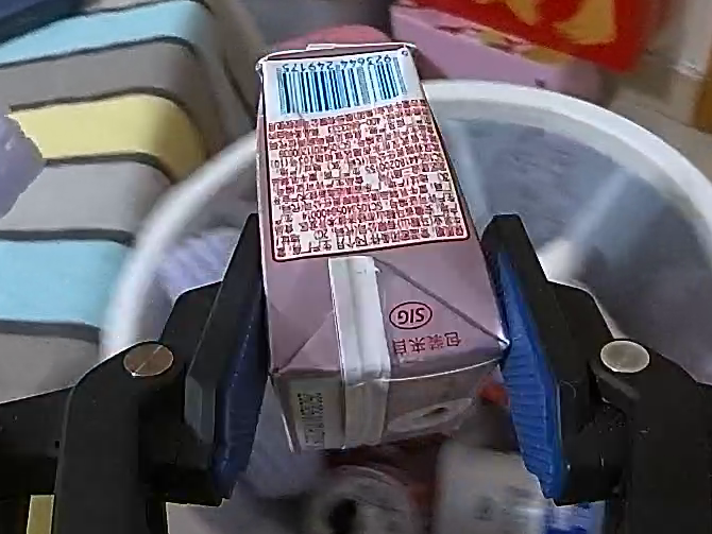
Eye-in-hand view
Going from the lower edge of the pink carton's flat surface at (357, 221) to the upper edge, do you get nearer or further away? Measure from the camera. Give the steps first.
Normal (right, down, forward): x=-0.09, y=-0.44, z=-0.89
Result: further away
